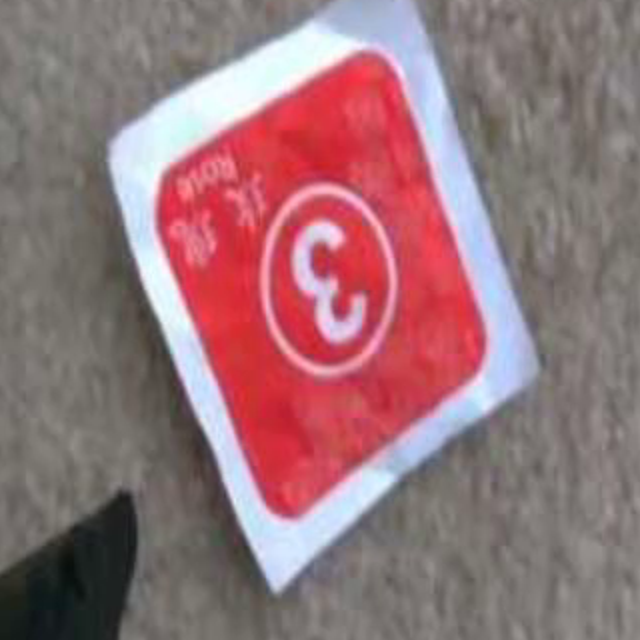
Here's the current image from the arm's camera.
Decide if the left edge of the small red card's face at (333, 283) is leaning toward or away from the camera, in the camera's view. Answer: toward
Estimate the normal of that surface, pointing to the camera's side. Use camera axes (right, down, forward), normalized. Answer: (0.34, -0.06, -0.94)
